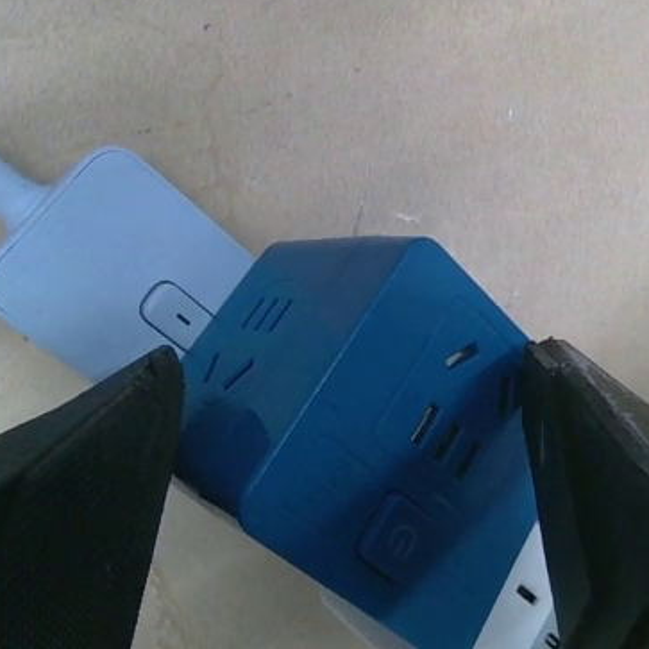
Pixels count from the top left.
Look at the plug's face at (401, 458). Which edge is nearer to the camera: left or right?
Left
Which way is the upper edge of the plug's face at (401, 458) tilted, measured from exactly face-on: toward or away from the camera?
Toward
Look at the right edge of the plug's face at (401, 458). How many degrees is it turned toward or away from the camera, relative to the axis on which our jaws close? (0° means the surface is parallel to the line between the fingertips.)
Away by 32 degrees
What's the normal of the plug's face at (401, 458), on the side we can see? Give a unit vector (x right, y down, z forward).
x=0.45, y=0.07, z=-0.89
